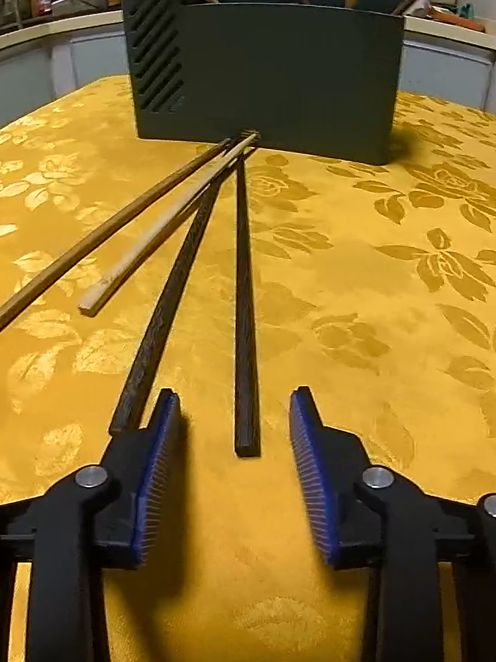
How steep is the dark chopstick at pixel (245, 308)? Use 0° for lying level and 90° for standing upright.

1 degree.

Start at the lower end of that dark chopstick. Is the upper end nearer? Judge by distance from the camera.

No.

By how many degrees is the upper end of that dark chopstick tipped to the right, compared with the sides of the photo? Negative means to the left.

-2

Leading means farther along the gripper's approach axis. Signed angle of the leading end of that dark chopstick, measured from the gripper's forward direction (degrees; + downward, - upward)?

-27

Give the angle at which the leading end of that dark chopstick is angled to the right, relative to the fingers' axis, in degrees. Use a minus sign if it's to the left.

0

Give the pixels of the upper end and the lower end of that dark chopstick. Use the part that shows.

(240, 160) and (248, 457)

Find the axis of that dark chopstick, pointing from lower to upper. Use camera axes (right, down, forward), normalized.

[-0.02, -0.72, 0.70]

